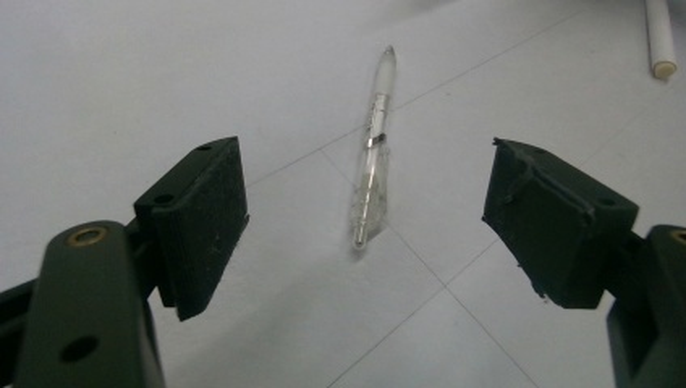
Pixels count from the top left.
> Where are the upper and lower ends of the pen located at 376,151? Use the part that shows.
387,47 and 365,249
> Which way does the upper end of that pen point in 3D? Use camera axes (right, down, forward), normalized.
(0.13, -0.83, 0.55)
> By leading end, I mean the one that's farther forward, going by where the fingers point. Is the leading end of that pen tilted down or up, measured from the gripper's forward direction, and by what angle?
Up by 39°
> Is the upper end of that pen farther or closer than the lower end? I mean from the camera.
Farther
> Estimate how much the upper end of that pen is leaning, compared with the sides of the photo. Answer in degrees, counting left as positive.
-6
